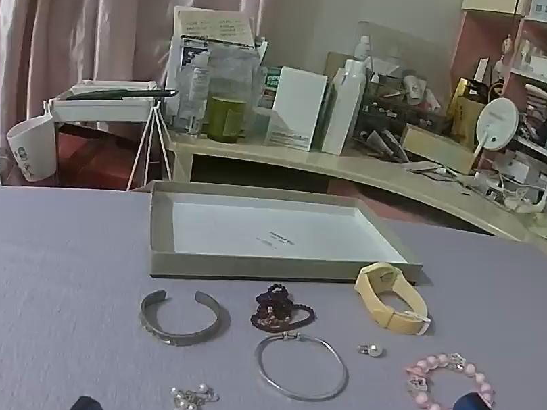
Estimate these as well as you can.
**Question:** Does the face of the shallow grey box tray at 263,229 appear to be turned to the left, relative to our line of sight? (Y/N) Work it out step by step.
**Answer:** Normal (right, down, forward): [0.19, -0.90, -0.39]
Result: N

